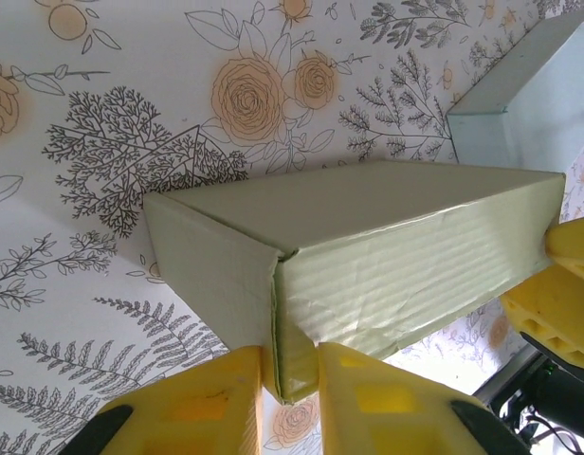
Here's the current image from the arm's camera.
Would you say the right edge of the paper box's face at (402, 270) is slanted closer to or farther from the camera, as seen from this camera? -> Farther from the camera
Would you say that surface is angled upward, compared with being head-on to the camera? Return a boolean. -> False
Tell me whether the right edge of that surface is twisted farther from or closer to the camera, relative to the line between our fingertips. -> Farther from the camera
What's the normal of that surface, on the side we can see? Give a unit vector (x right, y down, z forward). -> (0.56, 0.23, -0.79)
